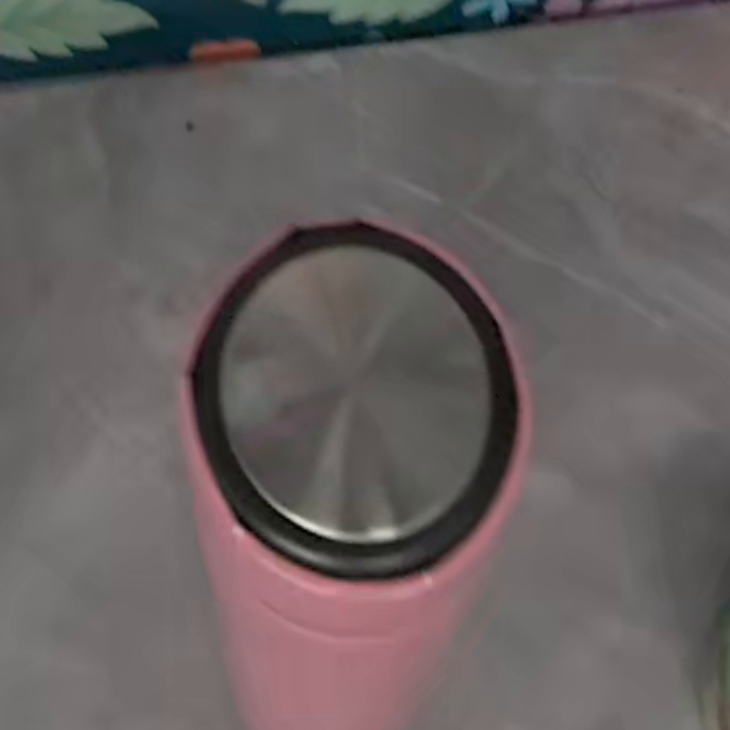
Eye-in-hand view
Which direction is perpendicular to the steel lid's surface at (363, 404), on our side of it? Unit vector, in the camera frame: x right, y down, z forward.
(0.07, -0.34, -0.94)
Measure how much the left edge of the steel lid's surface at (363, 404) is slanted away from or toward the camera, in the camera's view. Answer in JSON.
{"direction": "toward", "degrees": 4}
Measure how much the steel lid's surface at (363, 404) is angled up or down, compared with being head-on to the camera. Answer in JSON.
{"direction": "up", "degrees": 18}
